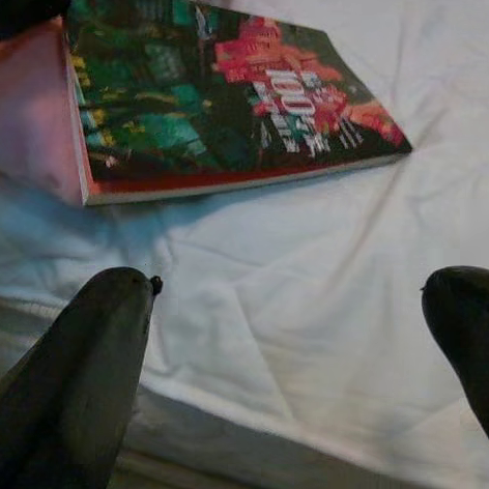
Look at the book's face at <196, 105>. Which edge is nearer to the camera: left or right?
The left edge.
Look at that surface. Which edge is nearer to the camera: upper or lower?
The lower edge.
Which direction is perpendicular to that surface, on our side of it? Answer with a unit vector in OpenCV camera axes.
(0.34, -0.47, -0.82)
